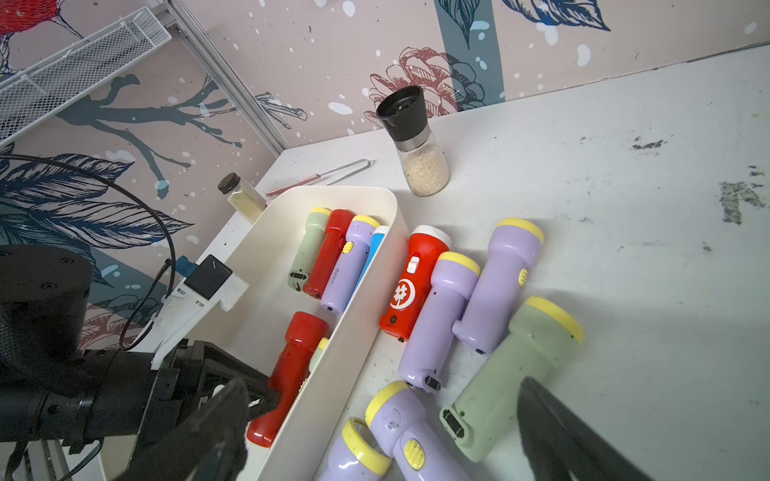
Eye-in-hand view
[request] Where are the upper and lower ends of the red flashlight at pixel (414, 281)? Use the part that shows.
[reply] (433, 227) and (394, 337)
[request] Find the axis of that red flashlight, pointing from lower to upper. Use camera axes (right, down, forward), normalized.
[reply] (0.38, -0.86, 0.34)
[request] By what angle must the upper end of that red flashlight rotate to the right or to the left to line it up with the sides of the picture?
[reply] Turn it 19 degrees left.
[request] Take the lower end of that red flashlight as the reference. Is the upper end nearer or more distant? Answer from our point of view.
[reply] More distant.
